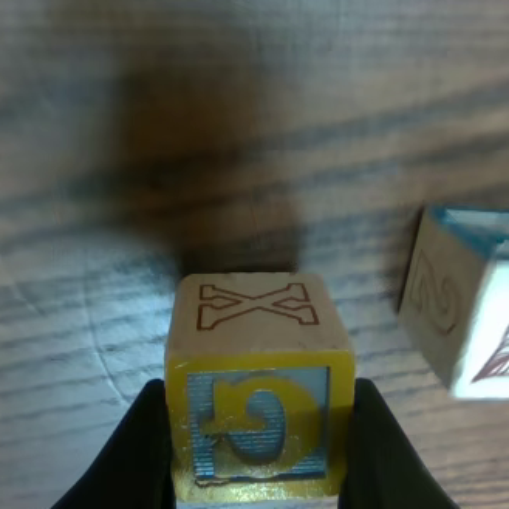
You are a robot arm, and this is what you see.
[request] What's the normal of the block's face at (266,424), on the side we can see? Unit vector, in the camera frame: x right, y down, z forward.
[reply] [0.05, 0.32, -0.95]
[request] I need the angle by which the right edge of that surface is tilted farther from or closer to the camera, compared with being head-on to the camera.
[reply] 5° farther
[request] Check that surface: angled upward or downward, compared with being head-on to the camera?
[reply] down
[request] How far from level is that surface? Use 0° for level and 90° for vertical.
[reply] 7°
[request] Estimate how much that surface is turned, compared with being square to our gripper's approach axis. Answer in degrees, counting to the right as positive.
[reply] 3
